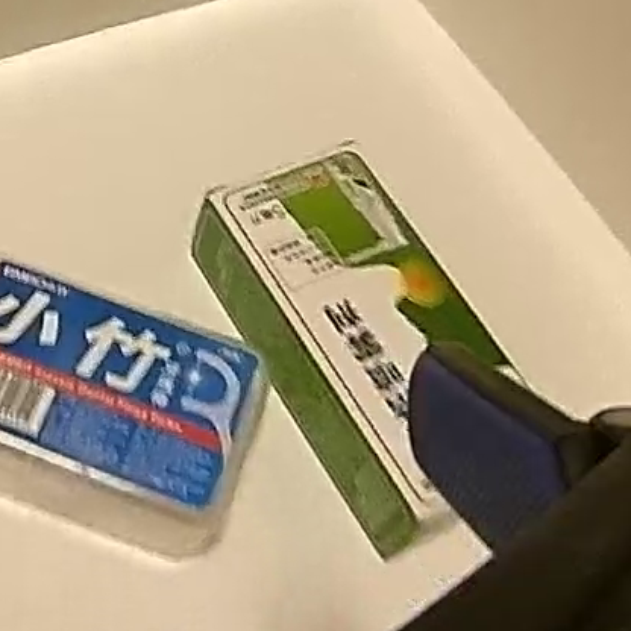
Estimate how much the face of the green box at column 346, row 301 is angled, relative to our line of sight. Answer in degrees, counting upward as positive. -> 33
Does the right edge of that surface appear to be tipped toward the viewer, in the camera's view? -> no
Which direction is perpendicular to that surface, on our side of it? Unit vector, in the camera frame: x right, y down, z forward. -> x=0.27, y=-0.51, z=-0.81
